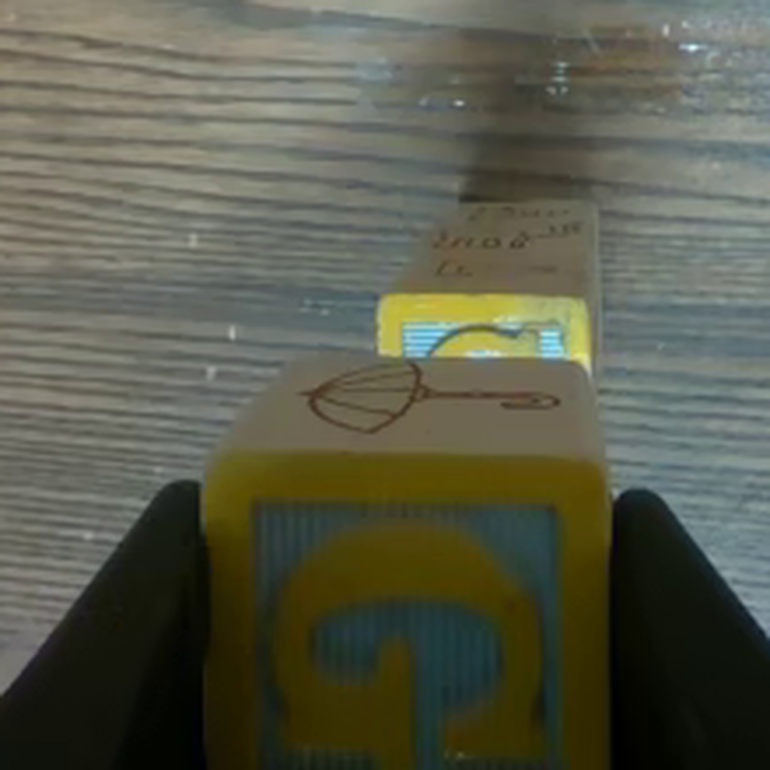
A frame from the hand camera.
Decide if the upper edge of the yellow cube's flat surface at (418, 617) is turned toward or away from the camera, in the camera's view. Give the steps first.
Normal (right, down, forward): [-0.14, 0.13, -0.98]
Result: Toward the camera.

